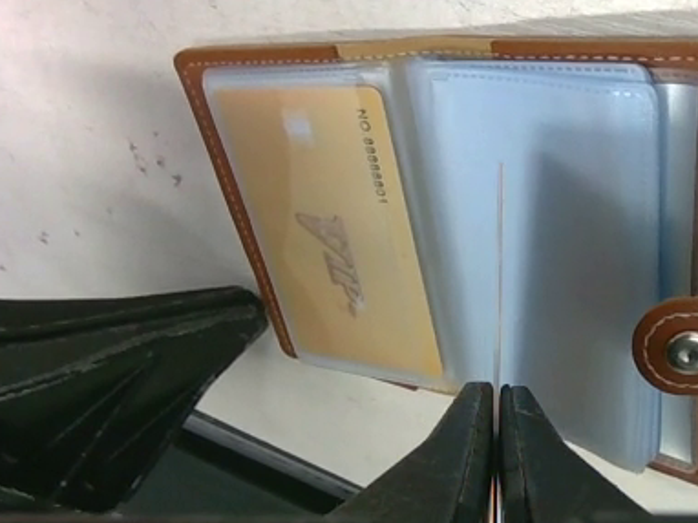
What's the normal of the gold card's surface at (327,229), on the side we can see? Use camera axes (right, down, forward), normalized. x=-0.59, y=0.47, z=-0.66
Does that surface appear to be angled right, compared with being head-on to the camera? No.
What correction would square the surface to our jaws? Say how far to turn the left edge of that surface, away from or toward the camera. Turn it toward the camera by 26 degrees.
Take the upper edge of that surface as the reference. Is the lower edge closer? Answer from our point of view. No.
